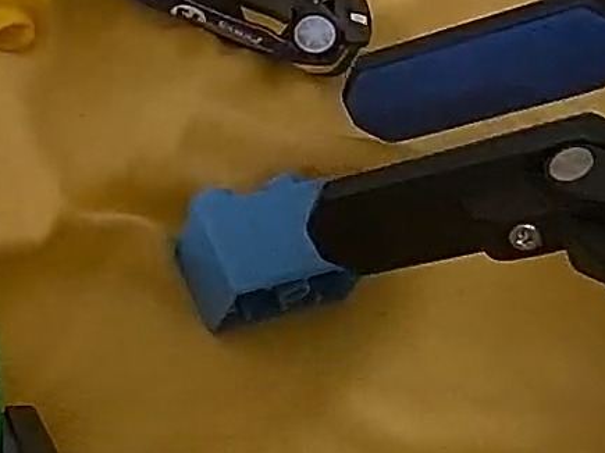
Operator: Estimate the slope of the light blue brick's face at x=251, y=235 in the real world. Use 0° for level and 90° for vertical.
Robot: 8 degrees
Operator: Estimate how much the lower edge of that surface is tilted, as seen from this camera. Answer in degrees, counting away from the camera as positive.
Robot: -35
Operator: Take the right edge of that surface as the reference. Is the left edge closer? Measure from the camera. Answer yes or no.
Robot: Yes
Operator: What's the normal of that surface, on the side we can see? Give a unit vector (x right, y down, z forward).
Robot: (0.24, -0.57, -0.79)
